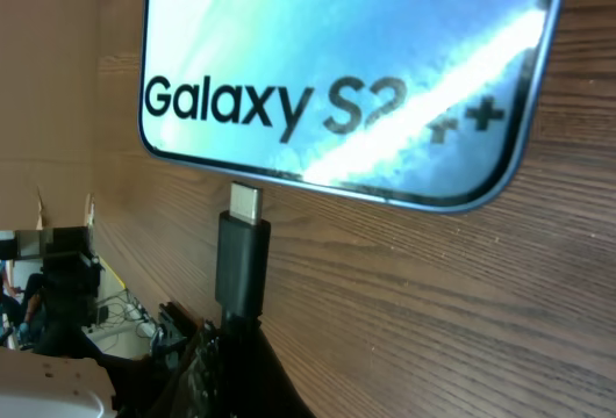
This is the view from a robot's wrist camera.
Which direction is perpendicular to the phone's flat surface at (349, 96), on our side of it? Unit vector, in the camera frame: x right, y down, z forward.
(-0.42, 0.09, -0.90)
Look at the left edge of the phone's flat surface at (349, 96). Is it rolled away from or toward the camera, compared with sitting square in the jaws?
Away from the camera.
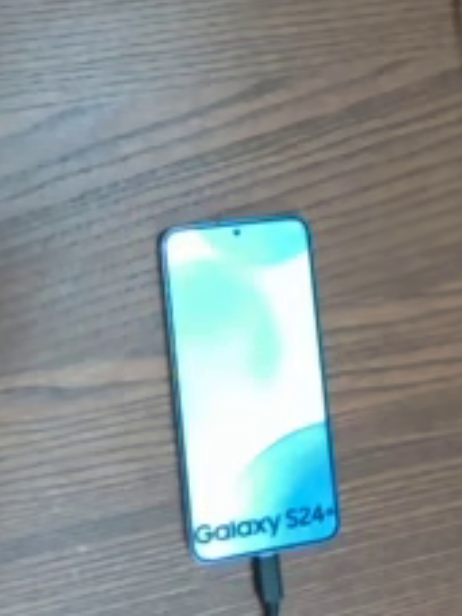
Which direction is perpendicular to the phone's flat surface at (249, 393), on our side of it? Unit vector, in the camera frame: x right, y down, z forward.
(0.30, 0.11, -0.95)
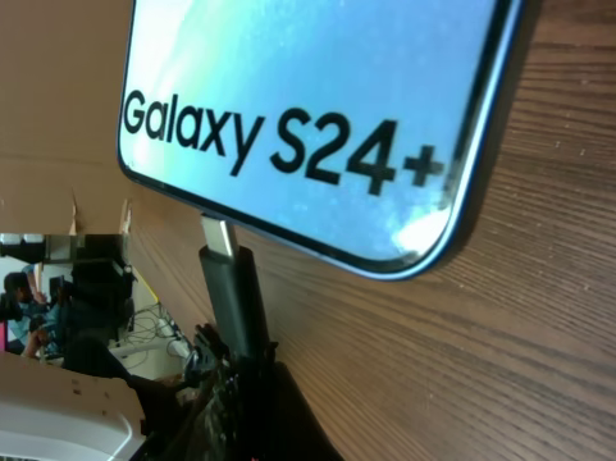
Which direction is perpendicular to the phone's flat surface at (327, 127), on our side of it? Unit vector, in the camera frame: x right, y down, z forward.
(-0.58, 0.02, -0.81)
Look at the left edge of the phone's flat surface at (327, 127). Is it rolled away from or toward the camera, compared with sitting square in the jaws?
Away from the camera.
